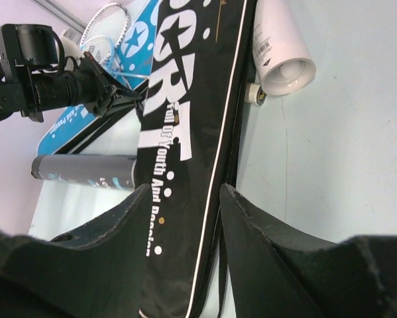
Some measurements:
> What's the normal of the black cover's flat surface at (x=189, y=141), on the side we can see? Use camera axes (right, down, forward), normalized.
x=-0.64, y=-0.18, z=-0.75
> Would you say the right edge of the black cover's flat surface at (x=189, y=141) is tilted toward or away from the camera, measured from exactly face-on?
toward
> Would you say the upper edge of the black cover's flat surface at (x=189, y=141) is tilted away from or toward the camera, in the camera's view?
away
